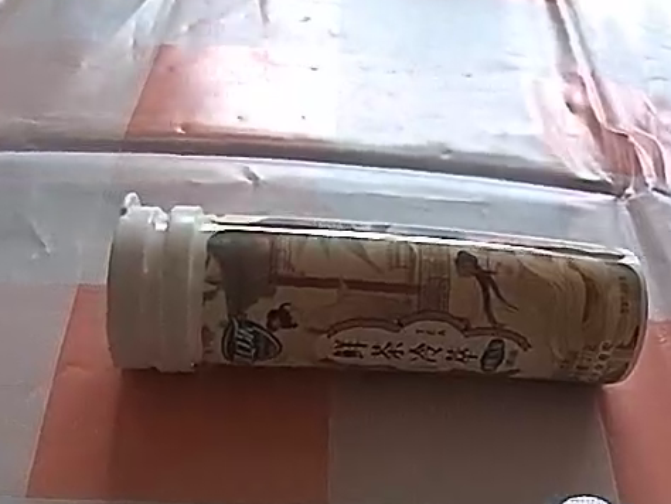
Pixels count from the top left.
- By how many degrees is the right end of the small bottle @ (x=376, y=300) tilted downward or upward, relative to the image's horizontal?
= 4 deg down
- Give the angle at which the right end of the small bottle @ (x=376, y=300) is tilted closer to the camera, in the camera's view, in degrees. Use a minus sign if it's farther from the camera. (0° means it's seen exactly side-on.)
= -8
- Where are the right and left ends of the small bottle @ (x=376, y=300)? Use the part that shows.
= (x=645, y=325) and (x=107, y=288)
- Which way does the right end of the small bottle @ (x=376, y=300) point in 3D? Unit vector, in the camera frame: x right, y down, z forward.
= [0.99, 0.07, 0.08]
